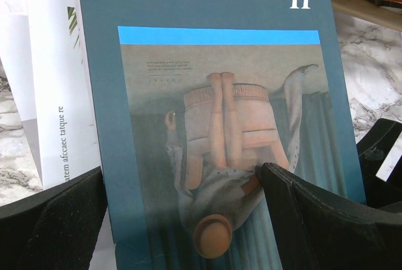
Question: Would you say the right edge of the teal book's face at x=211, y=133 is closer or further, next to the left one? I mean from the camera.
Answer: further

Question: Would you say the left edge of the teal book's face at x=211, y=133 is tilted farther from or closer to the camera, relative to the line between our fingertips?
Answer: closer to the camera

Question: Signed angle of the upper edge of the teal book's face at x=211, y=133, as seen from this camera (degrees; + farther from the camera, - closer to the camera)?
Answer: 8

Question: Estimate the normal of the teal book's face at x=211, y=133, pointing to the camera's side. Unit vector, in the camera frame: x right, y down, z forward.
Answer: x=0.32, y=-0.12, z=-0.94

